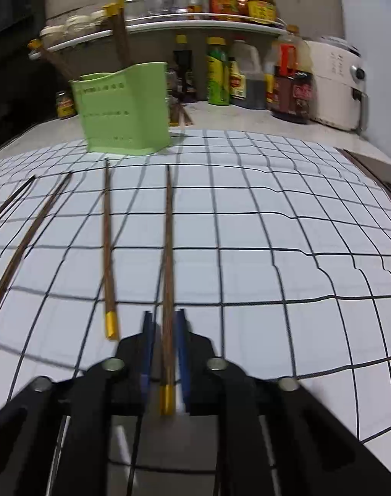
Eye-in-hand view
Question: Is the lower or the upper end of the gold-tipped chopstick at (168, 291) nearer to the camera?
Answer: lower

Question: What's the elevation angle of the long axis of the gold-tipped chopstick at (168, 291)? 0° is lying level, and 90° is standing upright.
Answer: 0 degrees

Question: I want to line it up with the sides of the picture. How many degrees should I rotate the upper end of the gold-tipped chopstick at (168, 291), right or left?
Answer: 0 degrees

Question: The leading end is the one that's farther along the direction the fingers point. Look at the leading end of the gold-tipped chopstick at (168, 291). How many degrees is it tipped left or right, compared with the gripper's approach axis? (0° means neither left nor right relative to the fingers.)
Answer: 1 degree right

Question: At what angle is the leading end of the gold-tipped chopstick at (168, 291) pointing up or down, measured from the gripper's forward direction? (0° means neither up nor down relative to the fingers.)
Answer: 32 degrees up

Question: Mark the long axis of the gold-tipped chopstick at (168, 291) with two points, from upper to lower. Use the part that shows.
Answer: (168, 165) and (167, 415)

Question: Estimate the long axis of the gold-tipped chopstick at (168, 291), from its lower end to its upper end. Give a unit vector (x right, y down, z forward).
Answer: [-0.08, -0.69, 0.72]

